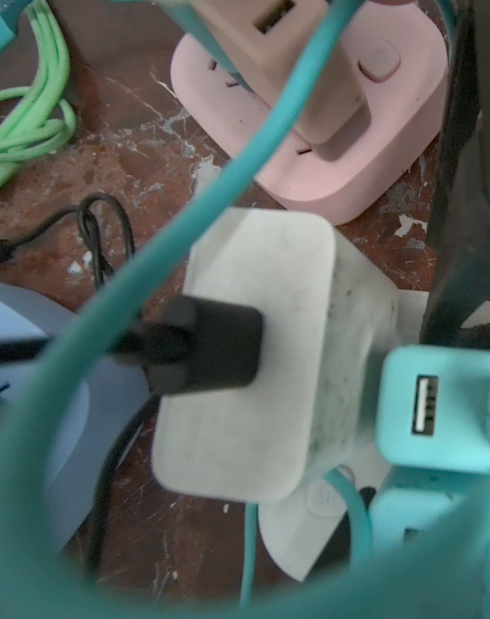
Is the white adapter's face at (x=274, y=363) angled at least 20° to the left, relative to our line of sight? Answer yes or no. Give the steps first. Normal (right, down, forward): x=-0.56, y=-0.14, z=-0.82
Result: Yes.
